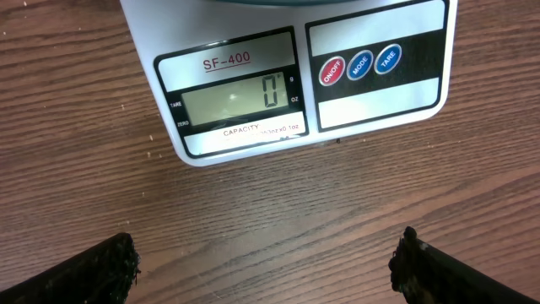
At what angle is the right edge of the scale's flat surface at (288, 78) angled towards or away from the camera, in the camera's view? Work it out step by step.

Normal (right, down, forward): (0.07, 0.44, -0.90)
Result: away by 8 deg

